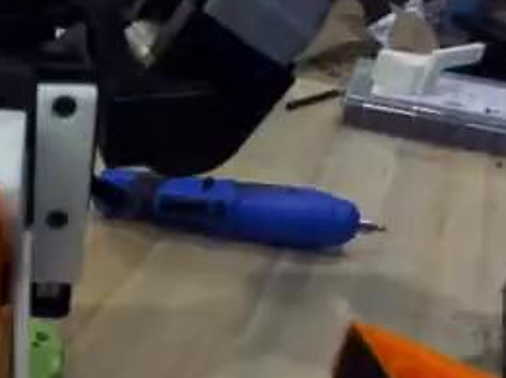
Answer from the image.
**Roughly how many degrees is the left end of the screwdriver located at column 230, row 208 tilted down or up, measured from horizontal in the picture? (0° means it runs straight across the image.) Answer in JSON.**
{"direction": "up", "degrees": 8}

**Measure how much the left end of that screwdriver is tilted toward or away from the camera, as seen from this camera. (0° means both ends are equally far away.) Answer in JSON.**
{"direction": "toward", "degrees": 3}

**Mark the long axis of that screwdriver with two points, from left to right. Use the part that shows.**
column 91, row 189 and column 384, row 230

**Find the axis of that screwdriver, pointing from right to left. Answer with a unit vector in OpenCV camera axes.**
(-0.98, -0.16, -0.07)

